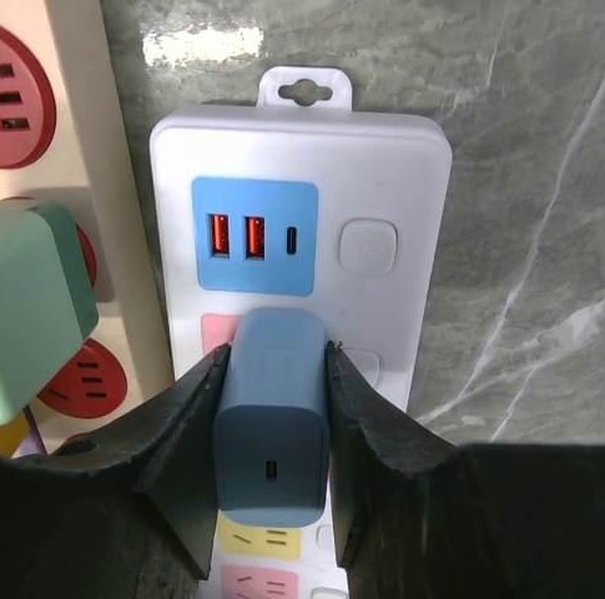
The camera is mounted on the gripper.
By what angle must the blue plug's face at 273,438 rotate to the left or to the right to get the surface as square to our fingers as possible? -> turn it 2 degrees right
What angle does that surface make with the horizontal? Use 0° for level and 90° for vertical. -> 5 degrees
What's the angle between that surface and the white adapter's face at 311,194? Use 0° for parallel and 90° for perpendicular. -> 5 degrees
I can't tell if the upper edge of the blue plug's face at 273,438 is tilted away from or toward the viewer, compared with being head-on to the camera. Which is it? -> toward
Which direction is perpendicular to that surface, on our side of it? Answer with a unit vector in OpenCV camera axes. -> x=-0.02, y=0.43, z=-0.90
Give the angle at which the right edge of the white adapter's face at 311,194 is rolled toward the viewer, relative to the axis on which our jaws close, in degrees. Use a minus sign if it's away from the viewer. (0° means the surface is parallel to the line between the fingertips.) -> 5
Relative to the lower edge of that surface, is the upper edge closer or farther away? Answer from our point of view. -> closer
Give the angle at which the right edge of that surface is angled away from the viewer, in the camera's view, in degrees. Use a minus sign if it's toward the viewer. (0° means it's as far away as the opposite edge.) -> -4
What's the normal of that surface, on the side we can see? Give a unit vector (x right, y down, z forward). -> x=-0.08, y=0.48, z=-0.87
